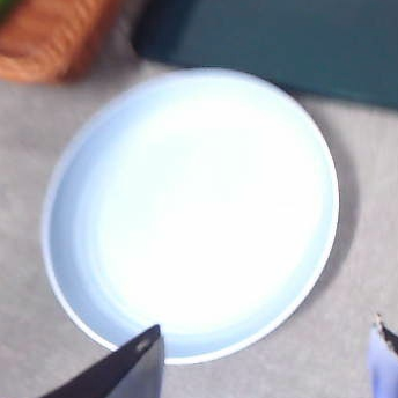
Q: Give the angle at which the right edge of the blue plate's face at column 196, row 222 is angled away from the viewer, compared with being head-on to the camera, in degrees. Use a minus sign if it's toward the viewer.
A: -20
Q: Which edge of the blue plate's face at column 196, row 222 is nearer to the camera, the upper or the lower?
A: Lower
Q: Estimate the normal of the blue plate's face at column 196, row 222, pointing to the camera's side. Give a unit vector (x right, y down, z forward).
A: [-0.32, -0.34, -0.88]
